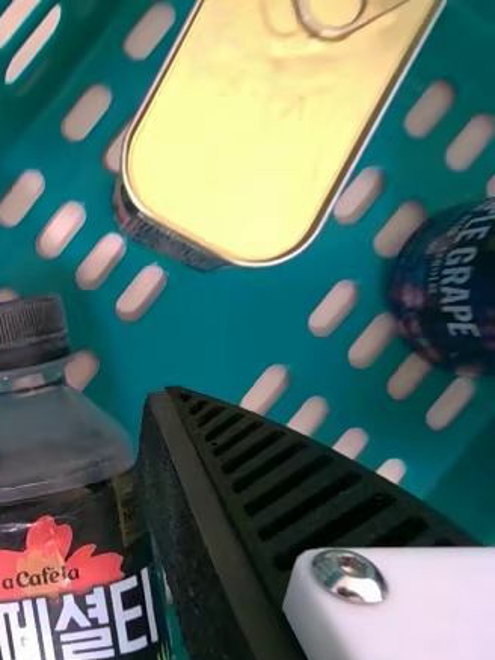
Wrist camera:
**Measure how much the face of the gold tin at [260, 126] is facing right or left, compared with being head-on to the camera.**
right by 22°

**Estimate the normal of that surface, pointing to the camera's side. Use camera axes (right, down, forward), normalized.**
[0.36, 0.00, -0.93]

